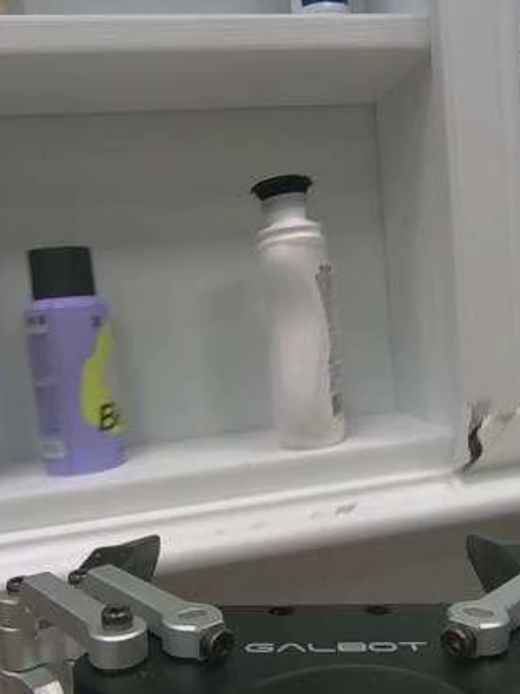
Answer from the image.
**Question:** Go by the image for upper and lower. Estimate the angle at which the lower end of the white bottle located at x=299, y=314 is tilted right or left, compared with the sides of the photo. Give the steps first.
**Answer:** Ends: lower x=315, y=448; upper x=283, y=176
Result: right by 7 degrees

